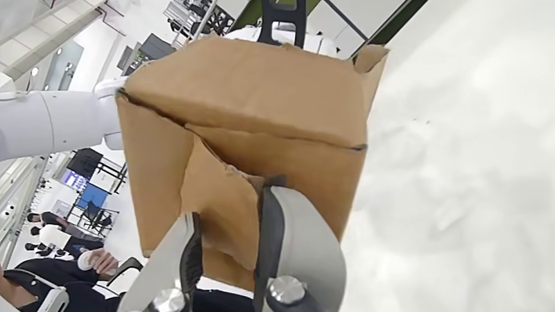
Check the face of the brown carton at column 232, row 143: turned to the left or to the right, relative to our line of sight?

to the left

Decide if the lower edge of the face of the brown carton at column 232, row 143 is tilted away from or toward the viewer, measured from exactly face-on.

away from the viewer

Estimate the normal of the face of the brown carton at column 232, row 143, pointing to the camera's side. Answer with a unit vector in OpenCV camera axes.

x=-0.13, y=0.33, z=-0.94

